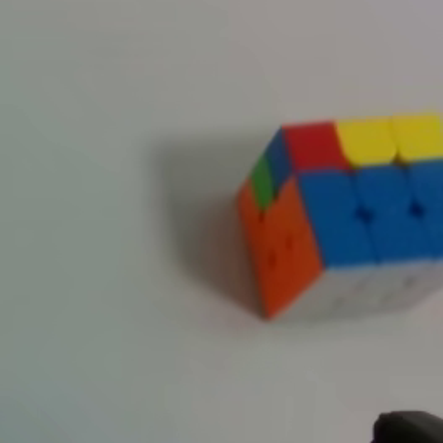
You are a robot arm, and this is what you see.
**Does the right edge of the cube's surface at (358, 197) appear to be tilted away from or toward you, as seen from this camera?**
away

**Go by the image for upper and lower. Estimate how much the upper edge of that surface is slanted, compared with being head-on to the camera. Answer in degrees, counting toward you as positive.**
-27

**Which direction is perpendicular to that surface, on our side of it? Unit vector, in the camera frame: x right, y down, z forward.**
[0.25, -0.41, -0.87]

